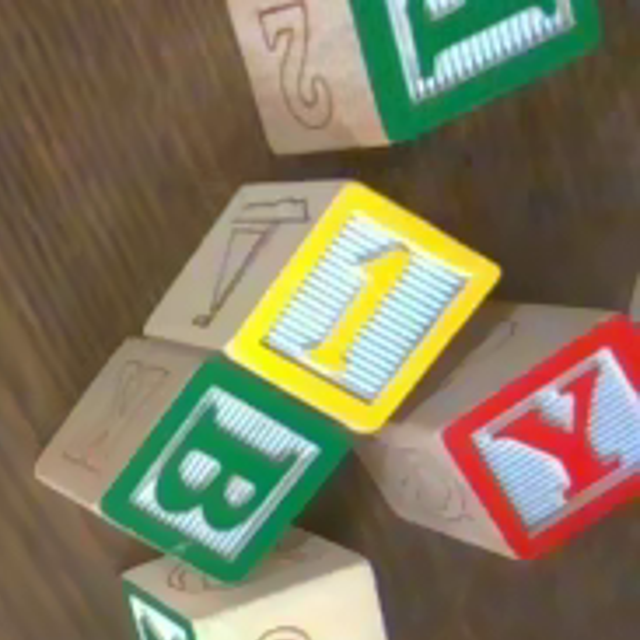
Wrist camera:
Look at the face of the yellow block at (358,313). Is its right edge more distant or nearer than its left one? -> More distant.
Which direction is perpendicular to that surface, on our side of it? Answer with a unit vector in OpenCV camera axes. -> [0.51, 0.11, -0.85]
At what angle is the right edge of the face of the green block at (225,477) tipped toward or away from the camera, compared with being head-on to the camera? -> Away by 26 deg.
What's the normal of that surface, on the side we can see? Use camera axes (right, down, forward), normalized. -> [0.48, 0.12, -0.87]
